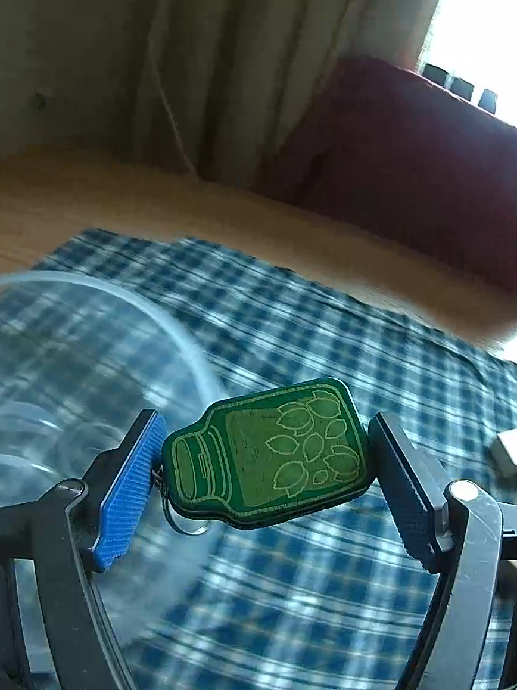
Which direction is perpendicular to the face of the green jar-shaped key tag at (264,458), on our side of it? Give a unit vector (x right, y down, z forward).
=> (0.03, -0.53, -0.85)
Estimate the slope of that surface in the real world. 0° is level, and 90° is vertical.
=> 17°
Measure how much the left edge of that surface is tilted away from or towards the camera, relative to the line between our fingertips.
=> 1° towards the camera
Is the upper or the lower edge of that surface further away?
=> the upper edge
